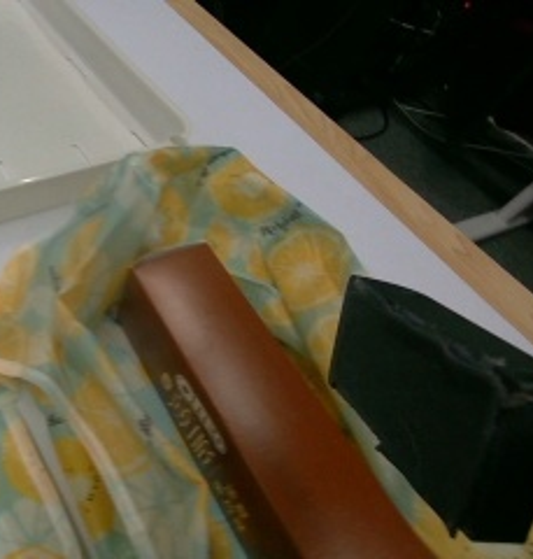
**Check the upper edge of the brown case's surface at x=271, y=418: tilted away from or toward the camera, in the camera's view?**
away from the camera

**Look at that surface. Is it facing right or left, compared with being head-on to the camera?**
right

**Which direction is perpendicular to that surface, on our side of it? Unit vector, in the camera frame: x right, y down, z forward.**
[0.37, -0.58, -0.72]

